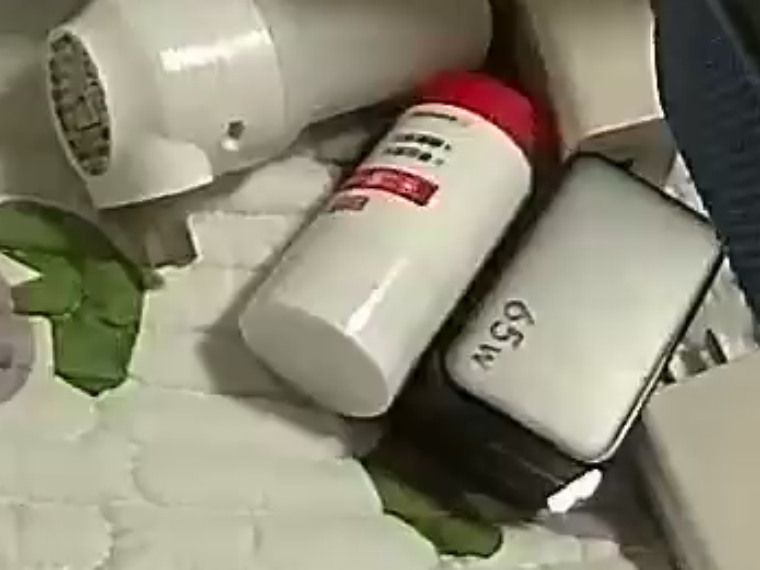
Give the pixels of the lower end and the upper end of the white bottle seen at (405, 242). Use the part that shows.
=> (294, 395) and (511, 84)
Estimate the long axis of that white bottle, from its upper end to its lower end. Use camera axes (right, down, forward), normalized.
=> [-0.50, 0.74, -0.45]
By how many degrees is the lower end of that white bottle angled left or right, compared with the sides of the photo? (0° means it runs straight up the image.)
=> 35° left.
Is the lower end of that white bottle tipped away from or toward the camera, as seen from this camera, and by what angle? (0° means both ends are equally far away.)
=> 30° toward.
